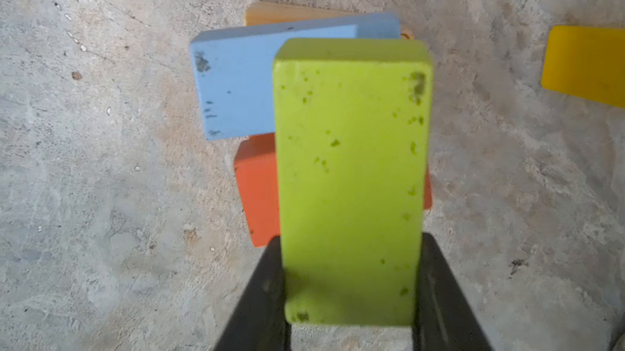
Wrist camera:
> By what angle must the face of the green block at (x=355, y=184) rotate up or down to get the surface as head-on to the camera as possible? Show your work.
Normal (right, down, forward): (-0.13, 0.58, -0.80)
Result: Turn it up by 37°.
